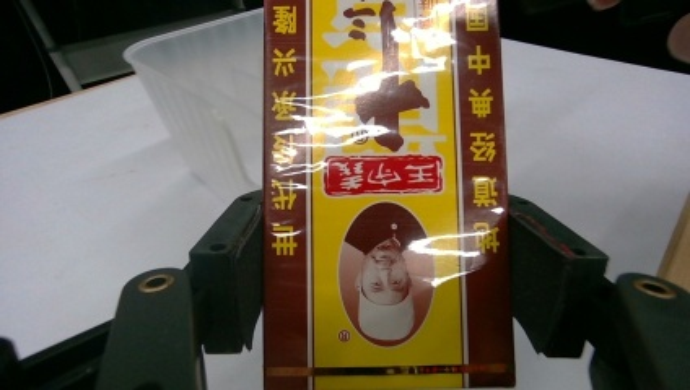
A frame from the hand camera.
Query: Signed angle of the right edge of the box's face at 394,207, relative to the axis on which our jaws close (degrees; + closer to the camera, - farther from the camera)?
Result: 0
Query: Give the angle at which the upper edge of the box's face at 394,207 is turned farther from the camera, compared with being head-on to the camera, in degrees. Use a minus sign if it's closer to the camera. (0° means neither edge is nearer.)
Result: 0
